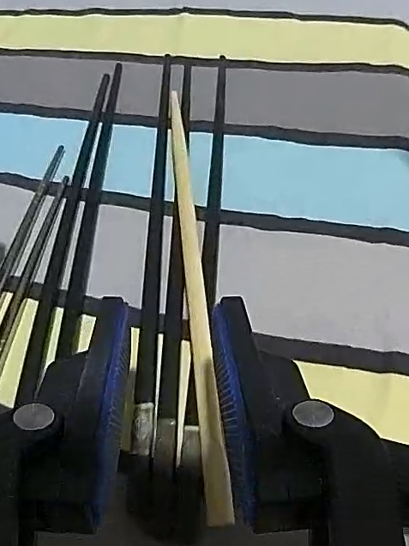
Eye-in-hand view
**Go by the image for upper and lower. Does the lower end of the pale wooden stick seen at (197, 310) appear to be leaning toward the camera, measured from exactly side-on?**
yep

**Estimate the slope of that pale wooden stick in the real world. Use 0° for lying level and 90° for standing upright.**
0 degrees

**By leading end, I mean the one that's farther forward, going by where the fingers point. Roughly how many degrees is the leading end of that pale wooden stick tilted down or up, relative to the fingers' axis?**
up by 32 degrees

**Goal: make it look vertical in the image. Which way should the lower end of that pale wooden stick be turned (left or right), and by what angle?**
turn it left by 6 degrees

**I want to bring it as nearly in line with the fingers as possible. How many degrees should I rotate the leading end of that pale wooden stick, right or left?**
turn it right by 4 degrees

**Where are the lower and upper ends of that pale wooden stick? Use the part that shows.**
(220, 527) and (172, 90)

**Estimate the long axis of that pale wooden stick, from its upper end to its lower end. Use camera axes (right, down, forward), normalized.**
[0.11, 0.84, -0.54]

